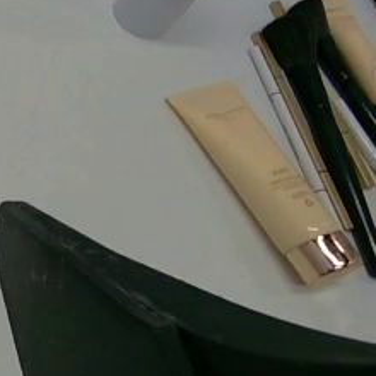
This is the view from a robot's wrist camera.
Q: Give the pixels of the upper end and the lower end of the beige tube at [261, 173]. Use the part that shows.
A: [194, 82] and [335, 275]
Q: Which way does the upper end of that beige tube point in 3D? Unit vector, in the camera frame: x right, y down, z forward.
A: (-0.46, -0.82, 0.36)
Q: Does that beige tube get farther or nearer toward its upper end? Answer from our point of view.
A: farther
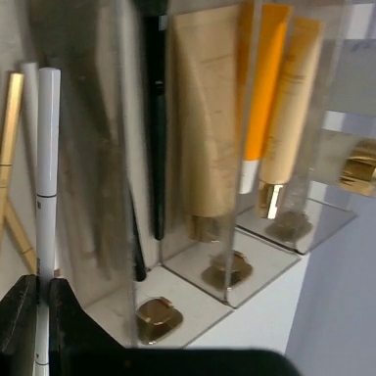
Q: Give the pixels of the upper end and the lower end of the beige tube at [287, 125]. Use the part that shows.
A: [312, 15] and [266, 218]
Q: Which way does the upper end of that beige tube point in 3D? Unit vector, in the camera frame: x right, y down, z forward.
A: (0.05, -0.87, -0.49)
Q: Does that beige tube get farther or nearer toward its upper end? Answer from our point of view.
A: nearer
